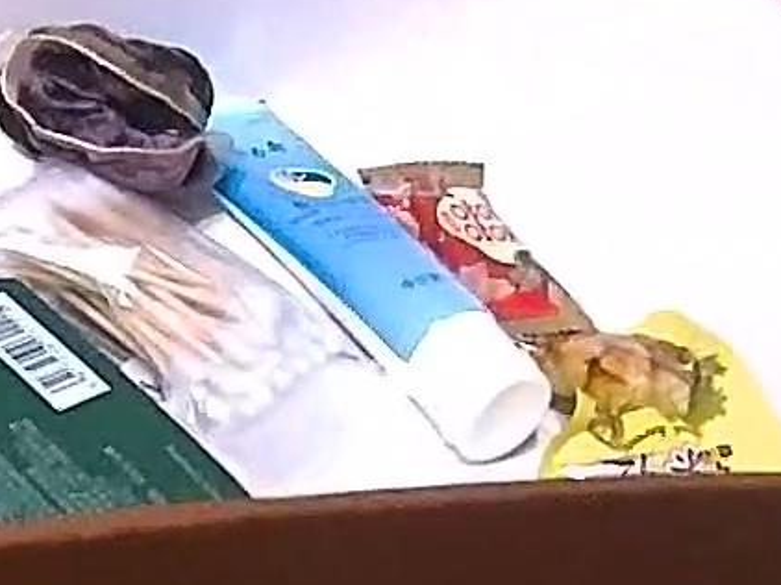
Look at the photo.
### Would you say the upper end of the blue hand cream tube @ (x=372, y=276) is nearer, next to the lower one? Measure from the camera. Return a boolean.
false

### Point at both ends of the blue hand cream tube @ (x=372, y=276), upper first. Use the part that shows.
(x=210, y=118) and (x=524, y=444)

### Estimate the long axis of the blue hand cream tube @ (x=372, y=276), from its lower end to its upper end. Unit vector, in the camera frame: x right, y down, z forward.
[-0.54, -0.57, 0.62]

